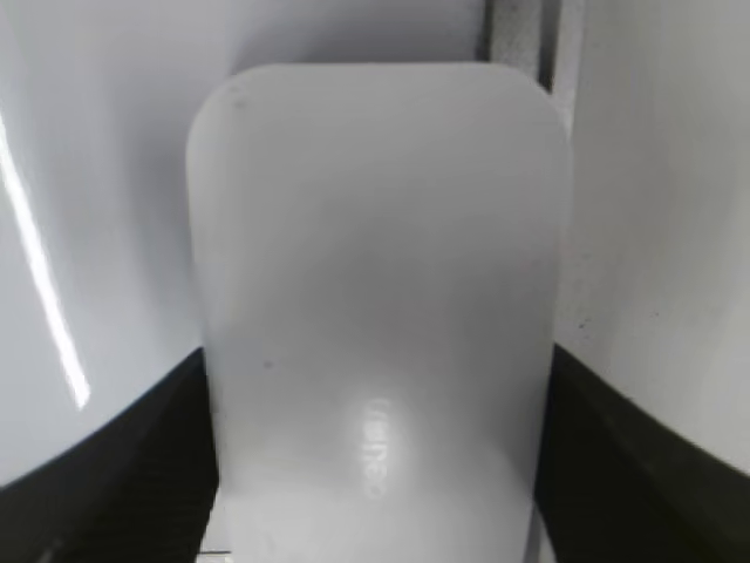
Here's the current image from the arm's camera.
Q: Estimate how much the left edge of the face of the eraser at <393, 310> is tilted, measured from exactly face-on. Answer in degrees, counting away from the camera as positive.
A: -3
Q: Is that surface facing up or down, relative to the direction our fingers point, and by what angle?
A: Up by 8 deg.
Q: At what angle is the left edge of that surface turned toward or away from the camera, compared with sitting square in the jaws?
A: 0 deg.
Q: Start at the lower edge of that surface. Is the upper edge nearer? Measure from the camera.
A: Yep.
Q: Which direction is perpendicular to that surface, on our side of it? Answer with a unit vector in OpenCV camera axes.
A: [0.02, 0.33, -0.95]
